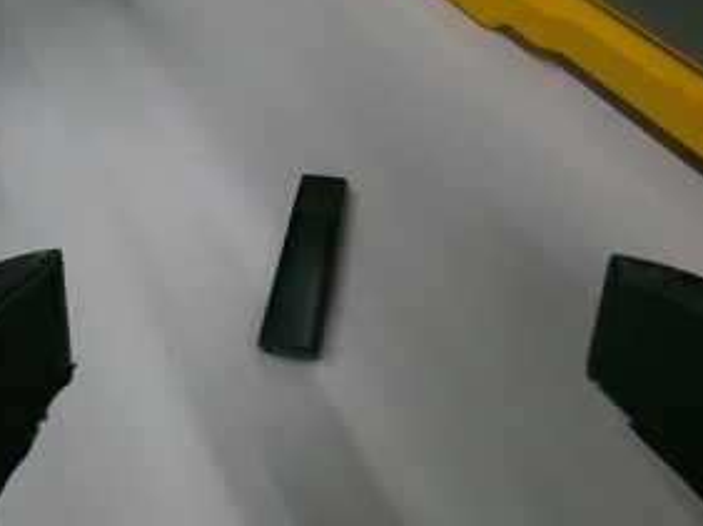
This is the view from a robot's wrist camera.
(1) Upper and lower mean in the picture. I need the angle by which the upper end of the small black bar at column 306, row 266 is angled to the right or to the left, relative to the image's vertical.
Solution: To the right by 12°
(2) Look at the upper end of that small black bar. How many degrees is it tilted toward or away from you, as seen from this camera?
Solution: Away from me by 26°
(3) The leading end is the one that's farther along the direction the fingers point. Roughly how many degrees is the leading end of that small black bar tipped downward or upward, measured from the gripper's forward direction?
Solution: Upward by 43°
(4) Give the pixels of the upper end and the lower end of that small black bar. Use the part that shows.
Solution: column 325, row 176 and column 287, row 357
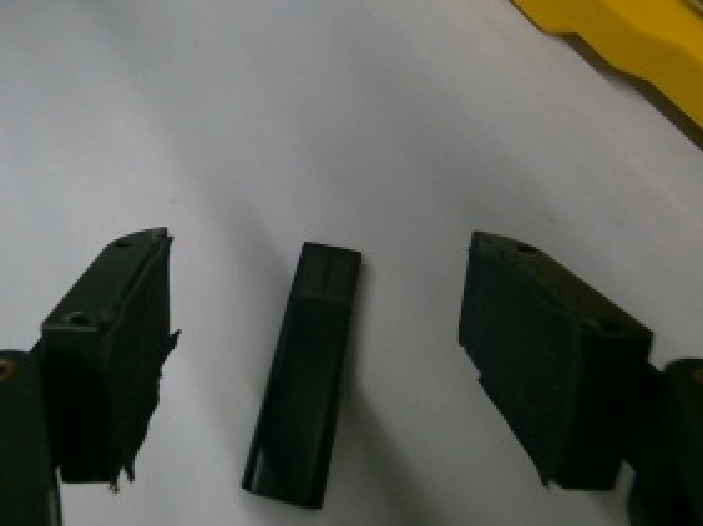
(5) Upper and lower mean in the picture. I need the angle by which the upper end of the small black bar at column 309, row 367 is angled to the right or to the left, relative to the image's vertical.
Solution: To the right by 10°
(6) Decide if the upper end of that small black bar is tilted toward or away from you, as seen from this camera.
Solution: Away from me
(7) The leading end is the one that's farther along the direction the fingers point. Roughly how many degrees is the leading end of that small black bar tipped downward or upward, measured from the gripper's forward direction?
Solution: Upward by 49°
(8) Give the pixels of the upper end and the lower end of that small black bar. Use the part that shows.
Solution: column 331, row 246 and column 285, row 501
